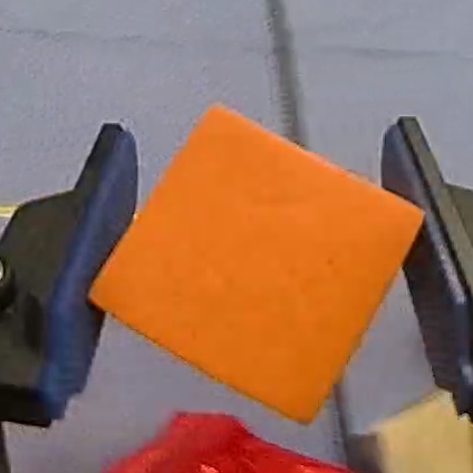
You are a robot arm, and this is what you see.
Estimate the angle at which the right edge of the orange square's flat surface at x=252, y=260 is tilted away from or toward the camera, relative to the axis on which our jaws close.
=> Away by 1 deg.
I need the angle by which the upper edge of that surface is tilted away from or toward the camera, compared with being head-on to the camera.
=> Away by 8 deg.
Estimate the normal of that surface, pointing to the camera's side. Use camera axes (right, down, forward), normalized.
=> x=0.00, y=-0.18, z=-0.98
